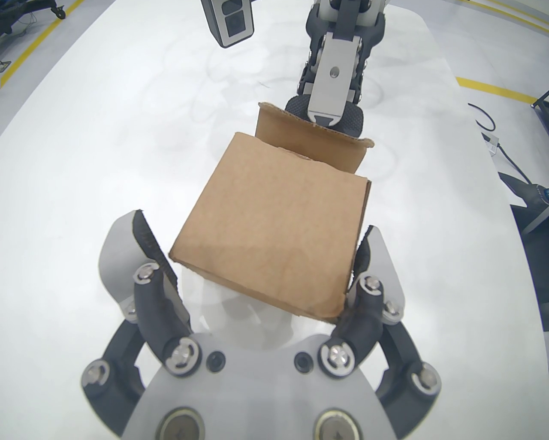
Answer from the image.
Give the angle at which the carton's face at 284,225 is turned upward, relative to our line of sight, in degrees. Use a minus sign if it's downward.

20

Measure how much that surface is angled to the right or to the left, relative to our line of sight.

right by 17°

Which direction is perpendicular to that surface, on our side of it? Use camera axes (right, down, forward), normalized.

x=0.24, y=-0.36, z=-0.90

